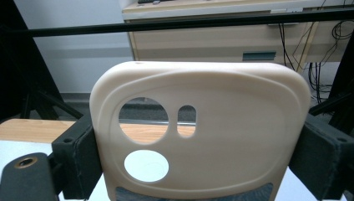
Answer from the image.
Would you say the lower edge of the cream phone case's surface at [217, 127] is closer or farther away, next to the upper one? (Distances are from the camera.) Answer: farther away
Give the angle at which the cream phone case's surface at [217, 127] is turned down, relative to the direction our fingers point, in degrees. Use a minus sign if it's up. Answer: 4
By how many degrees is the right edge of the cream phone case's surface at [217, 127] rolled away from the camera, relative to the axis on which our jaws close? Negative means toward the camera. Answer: -1
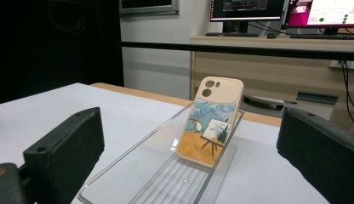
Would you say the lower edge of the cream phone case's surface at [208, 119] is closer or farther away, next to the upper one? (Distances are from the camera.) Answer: closer
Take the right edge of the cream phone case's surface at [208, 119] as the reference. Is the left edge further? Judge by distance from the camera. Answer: yes
